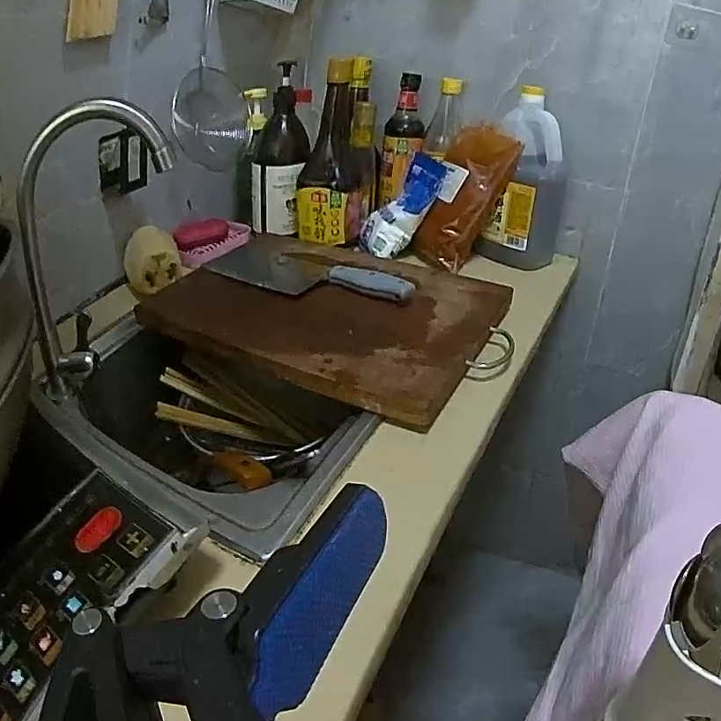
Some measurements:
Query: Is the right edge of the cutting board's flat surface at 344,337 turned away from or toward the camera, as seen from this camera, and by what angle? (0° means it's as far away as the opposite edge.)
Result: 4 deg toward the camera
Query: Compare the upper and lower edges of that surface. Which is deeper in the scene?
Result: the upper edge
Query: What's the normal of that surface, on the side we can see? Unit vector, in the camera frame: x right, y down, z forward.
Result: (-0.03, -0.84, -0.55)
